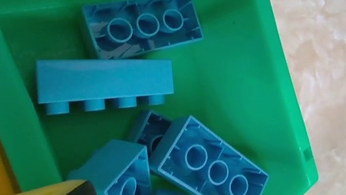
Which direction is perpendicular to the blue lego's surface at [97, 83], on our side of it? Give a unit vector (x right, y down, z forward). x=0.41, y=-0.05, z=-0.91
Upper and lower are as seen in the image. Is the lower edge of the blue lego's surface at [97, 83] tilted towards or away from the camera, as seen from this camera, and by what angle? Towards the camera by 5 degrees
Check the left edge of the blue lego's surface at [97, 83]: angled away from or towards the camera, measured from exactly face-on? Towards the camera
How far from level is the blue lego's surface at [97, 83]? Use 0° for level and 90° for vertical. 1 degree
